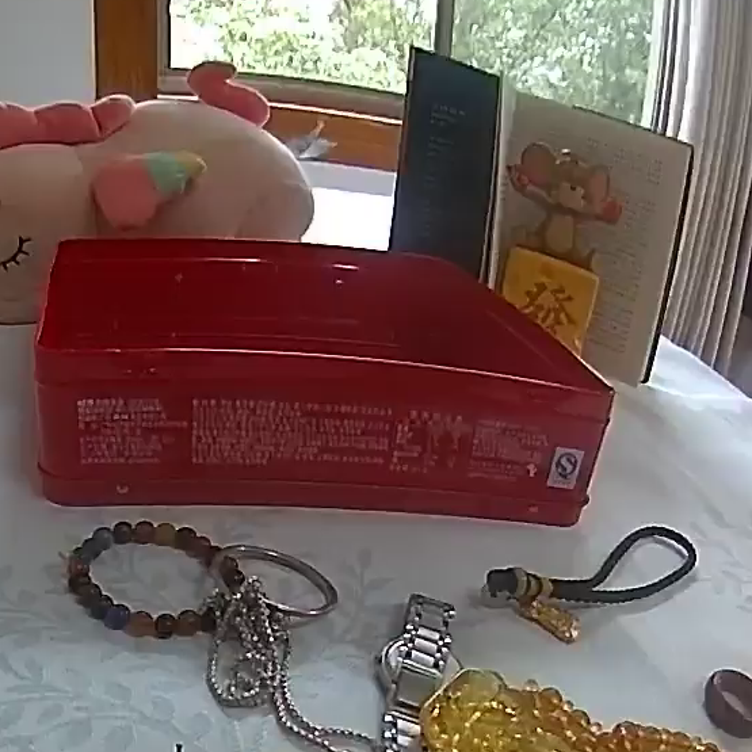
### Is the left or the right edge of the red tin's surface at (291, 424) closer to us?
Left

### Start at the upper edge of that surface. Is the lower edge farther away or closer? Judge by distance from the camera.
Farther away

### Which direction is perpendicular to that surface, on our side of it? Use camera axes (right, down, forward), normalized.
x=0.26, y=0.34, z=-0.90

